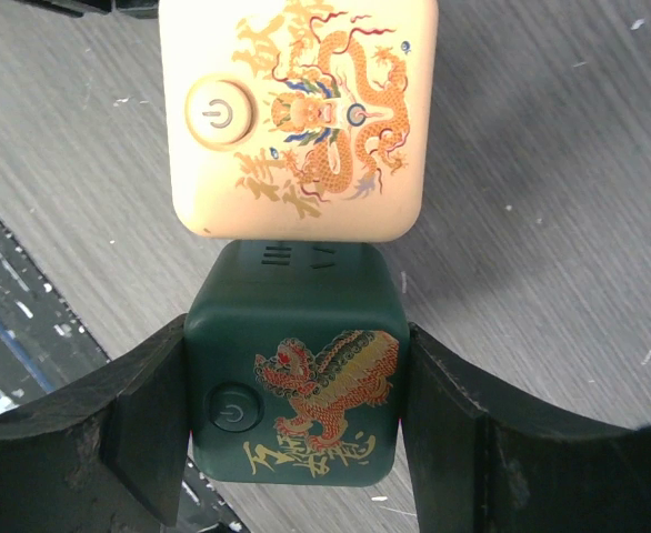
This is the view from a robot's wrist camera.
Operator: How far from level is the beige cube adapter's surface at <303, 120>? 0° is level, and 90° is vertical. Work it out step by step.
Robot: Normal (right, down, forward): x=0.02, y=0.33, z=-0.94
Up: x=-0.30, y=0.34, z=-0.89
Result: 18 degrees
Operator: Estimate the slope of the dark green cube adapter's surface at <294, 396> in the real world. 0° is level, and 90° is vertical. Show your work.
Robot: Normal (right, down, forward): x=-0.01, y=0.34, z=-0.94
Up: x=-0.30, y=0.34, z=-0.89
Result: 17 degrees
